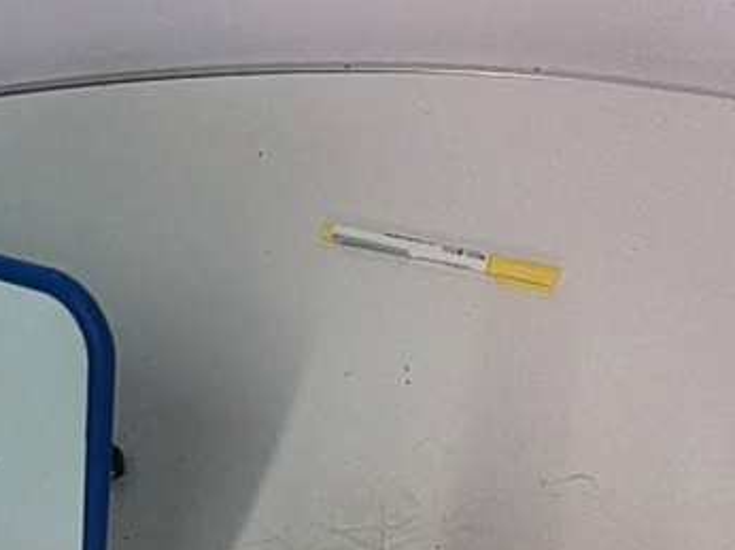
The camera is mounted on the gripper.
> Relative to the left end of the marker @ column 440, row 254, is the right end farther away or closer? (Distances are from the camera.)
Closer
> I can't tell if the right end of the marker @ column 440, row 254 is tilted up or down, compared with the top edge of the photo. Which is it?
Down
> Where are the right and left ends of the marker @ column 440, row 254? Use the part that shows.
column 559, row 283 and column 321, row 230
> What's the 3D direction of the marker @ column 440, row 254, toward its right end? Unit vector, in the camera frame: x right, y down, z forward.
x=0.94, y=0.19, z=-0.28
